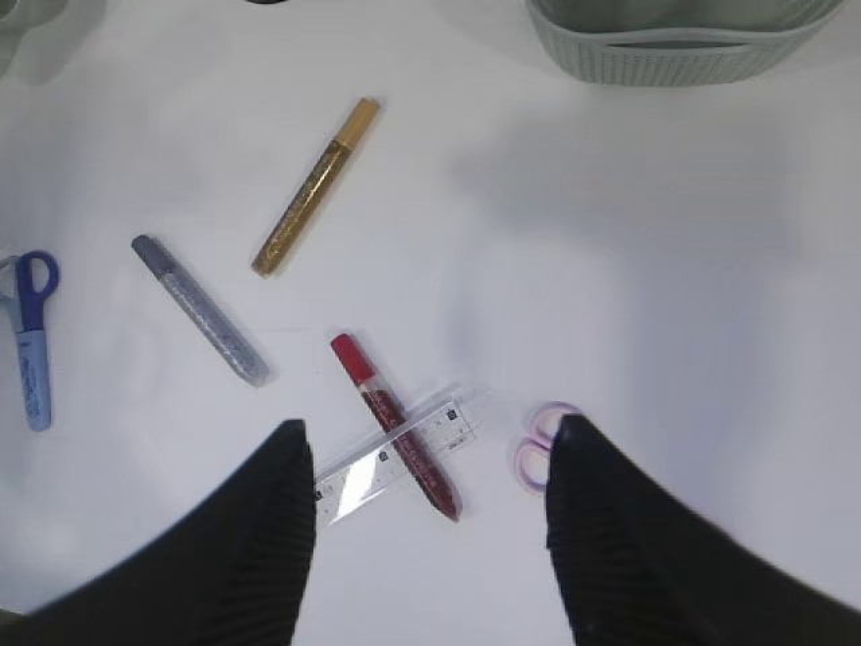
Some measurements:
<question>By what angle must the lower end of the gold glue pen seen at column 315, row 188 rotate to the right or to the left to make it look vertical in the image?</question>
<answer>turn it to the right by 33 deg</answer>
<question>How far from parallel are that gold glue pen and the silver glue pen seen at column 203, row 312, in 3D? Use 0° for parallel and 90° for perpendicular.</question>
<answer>79 deg</answer>
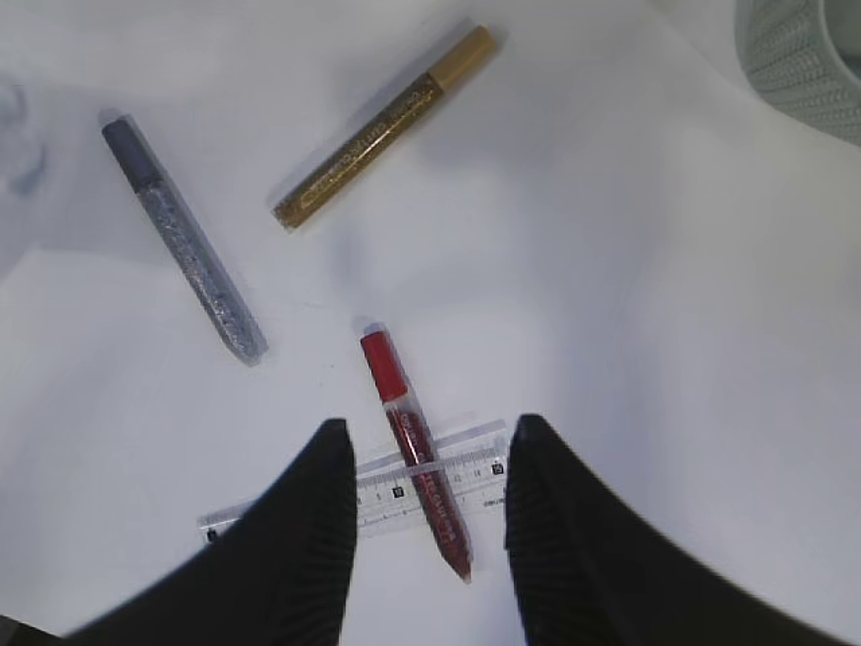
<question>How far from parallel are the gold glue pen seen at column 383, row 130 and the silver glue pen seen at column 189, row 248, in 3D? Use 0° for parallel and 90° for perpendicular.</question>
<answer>79 deg</answer>
